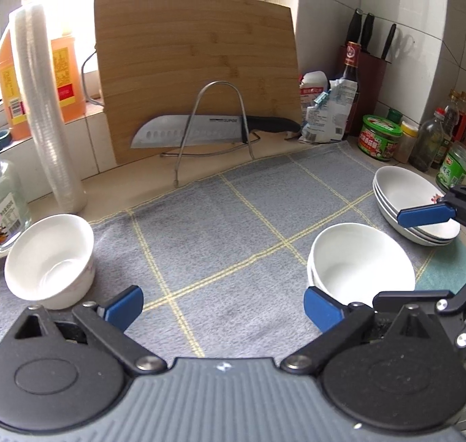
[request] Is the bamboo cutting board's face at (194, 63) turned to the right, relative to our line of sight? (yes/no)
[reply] yes
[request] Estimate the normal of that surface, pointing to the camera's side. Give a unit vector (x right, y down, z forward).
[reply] (0.54, 0.35, -0.76)
